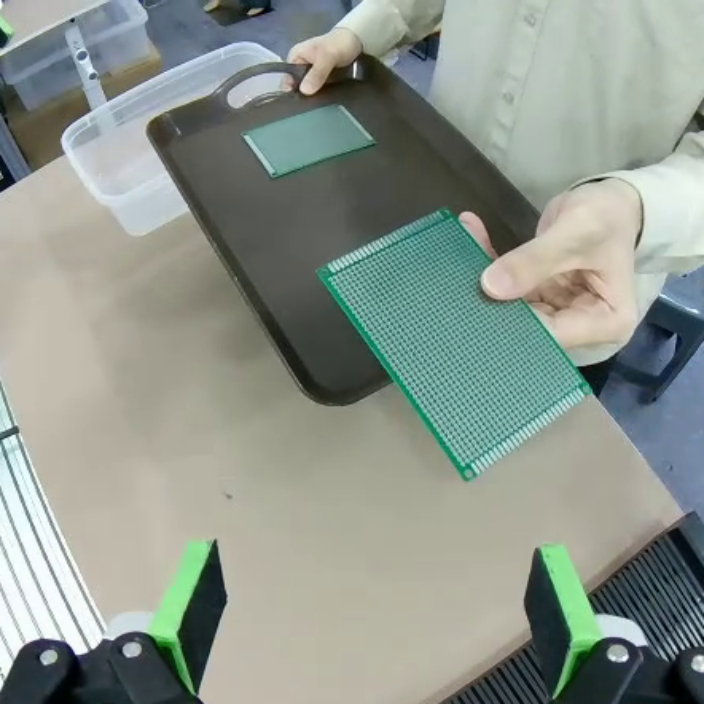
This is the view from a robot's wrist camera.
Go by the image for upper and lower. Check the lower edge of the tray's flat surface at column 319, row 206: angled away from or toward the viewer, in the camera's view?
Toward.
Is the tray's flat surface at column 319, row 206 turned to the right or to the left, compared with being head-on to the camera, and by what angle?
0°.
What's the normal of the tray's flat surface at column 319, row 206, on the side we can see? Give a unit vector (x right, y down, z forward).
x=0.04, y=-0.48, z=-0.88
